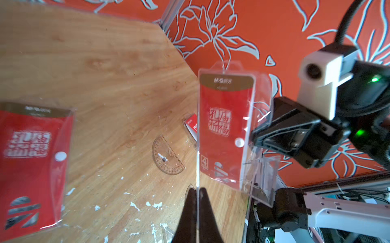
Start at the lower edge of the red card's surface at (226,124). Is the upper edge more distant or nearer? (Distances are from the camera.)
nearer
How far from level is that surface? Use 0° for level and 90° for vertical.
89 degrees
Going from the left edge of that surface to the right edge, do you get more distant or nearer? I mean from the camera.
nearer
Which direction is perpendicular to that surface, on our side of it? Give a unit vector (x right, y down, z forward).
(-0.58, 0.22, -0.78)
